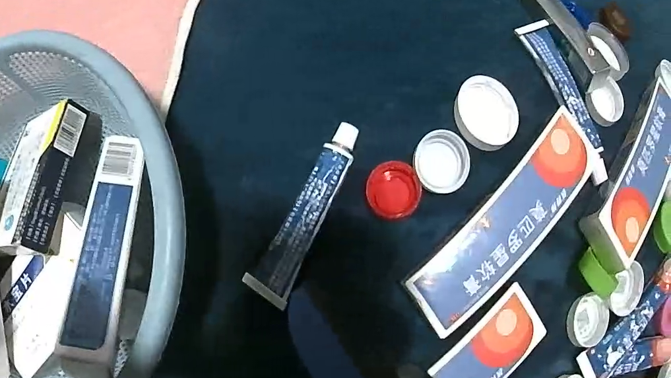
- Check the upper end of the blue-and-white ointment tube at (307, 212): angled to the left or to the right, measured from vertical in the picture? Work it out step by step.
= Ends: upper (350, 124); lower (259, 297)
Result: Right.
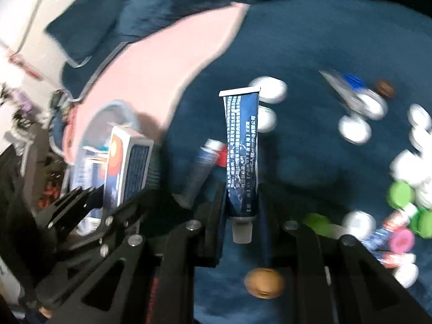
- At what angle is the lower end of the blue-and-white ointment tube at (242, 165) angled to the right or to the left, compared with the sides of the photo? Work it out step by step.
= Ends: lower (243, 243); upper (241, 86)
Result: 1° right.
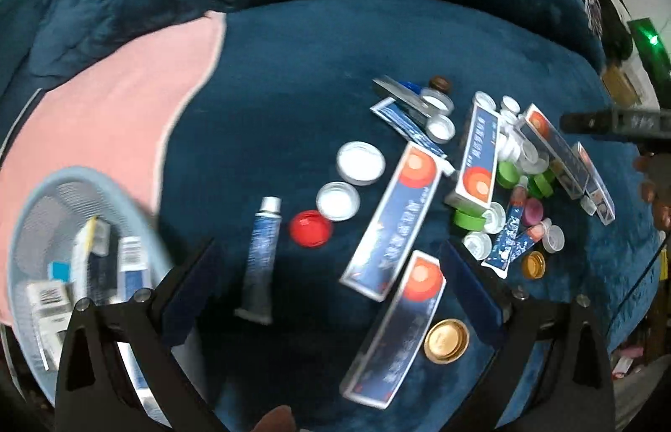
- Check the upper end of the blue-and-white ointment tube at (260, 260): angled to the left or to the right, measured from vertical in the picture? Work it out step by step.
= Ends: upper (271, 196); lower (253, 323)
Result: Right.
